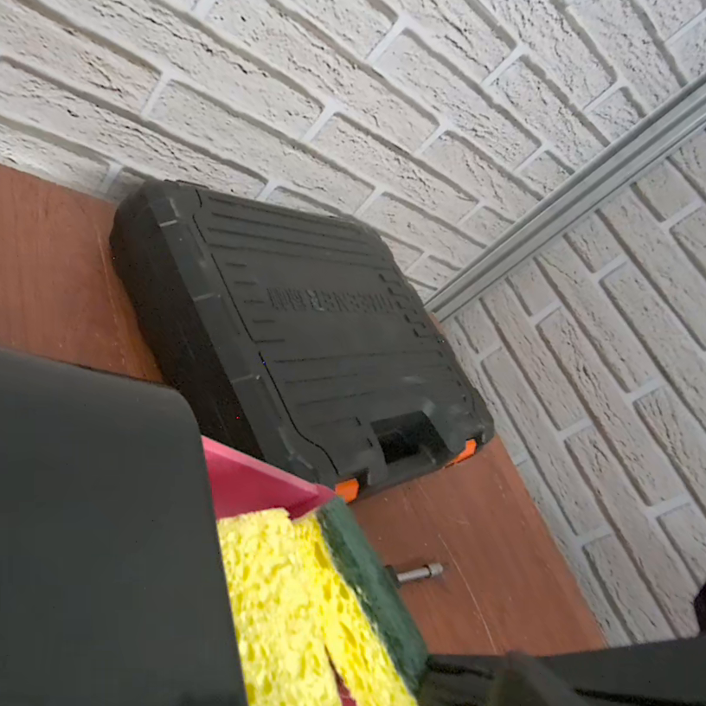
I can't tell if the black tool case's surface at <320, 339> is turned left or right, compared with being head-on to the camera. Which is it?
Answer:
right
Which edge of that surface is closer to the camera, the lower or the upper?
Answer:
lower
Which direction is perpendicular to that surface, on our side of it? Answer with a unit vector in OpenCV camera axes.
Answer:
[0.69, -0.55, -0.46]
